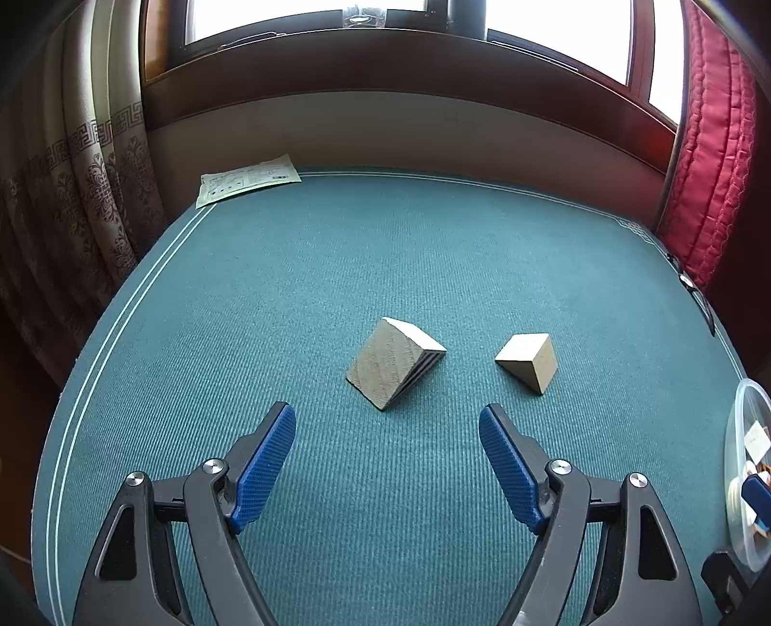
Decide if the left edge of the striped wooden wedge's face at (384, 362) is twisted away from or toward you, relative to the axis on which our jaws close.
away
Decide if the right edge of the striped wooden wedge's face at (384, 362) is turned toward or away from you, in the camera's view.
toward
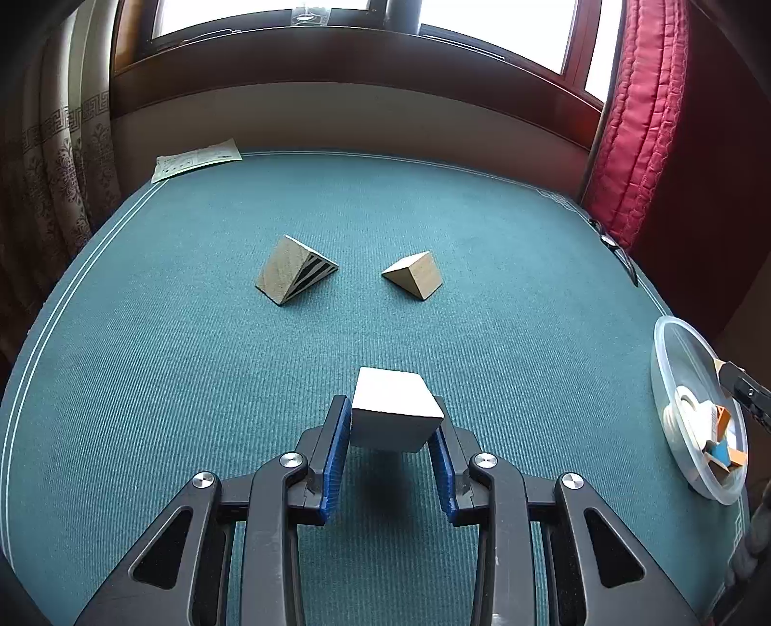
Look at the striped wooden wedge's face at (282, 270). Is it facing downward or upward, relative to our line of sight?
up
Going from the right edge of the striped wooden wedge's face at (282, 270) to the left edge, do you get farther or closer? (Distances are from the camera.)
farther
